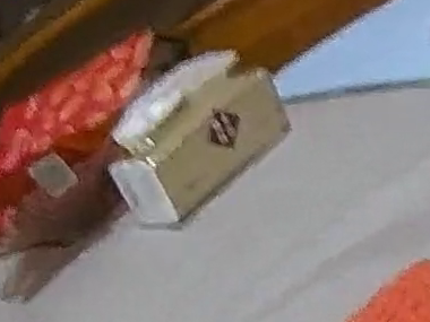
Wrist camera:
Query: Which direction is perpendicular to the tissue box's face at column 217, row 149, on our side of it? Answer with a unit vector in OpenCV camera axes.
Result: x=0.46, y=0.00, z=-0.89
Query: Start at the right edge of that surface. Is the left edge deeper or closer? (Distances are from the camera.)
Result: Closer.
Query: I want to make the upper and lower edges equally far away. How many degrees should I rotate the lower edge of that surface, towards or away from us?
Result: Turn it 1 degree away from us.
